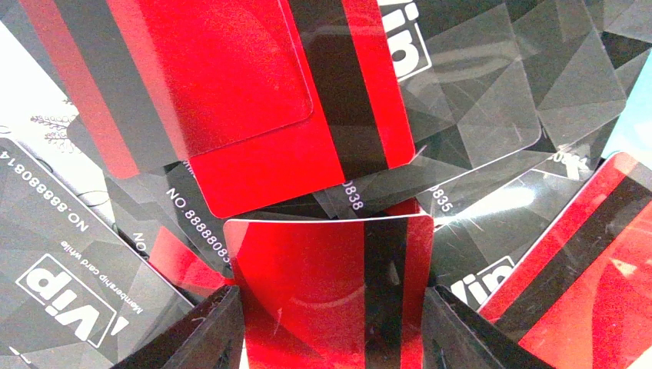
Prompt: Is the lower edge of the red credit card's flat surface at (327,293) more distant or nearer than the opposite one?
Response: more distant

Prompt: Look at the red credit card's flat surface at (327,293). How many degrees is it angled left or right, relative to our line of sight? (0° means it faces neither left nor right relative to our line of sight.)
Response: 1 degree left

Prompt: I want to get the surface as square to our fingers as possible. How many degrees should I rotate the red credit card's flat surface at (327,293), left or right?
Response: 0 degrees

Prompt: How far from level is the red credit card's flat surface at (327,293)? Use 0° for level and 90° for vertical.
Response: 1 degree

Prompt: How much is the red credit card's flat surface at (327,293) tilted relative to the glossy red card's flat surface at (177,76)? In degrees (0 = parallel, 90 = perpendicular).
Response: 1 degree

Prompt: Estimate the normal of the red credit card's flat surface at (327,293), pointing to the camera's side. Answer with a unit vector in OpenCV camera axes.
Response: [-0.02, 0.31, -0.95]

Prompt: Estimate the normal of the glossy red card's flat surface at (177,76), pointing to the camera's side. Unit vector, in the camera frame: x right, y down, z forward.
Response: [-0.04, 0.30, -0.95]

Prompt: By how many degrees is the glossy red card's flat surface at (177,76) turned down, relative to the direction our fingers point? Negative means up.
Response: -8

